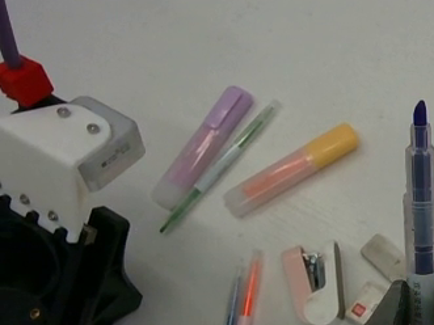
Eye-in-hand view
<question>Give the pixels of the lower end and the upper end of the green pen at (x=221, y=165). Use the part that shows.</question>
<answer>(x=161, y=232) and (x=278, y=102)</answer>
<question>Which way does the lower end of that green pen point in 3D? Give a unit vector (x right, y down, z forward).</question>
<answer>x=-0.65, y=0.76, z=-0.11</answer>
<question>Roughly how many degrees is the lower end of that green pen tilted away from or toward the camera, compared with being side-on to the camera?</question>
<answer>6° toward</answer>
